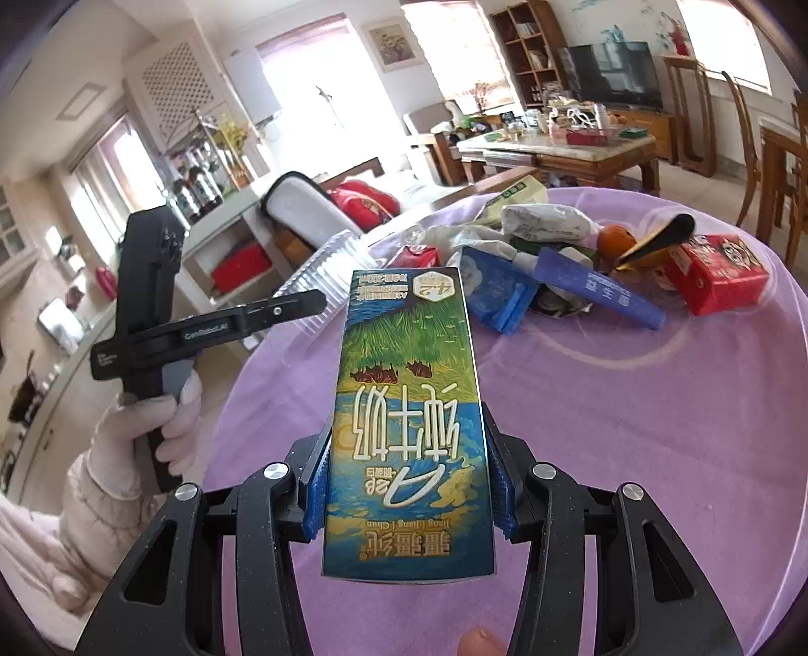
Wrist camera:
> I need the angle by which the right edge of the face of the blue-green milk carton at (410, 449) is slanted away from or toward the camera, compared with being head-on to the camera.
1 degree away
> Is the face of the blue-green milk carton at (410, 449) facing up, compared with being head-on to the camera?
yep
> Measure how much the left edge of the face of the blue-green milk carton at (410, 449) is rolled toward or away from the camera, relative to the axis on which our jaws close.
0 degrees
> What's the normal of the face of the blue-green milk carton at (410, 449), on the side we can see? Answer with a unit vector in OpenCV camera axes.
(-0.01, -0.61, -0.79)
